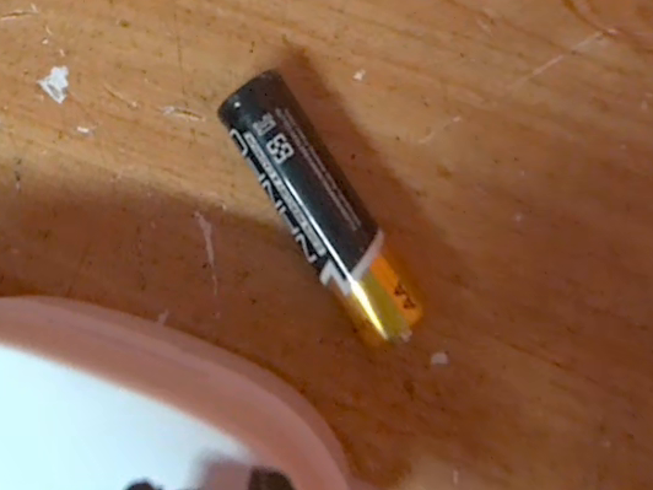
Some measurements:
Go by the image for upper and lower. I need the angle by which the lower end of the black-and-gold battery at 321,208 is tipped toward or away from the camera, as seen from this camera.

3 degrees toward the camera.

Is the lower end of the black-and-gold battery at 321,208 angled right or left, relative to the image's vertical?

Right.

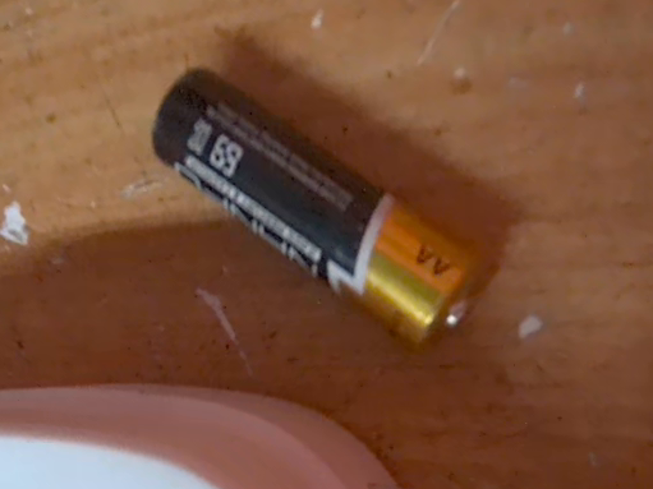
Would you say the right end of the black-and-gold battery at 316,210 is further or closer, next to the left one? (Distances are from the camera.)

Closer.

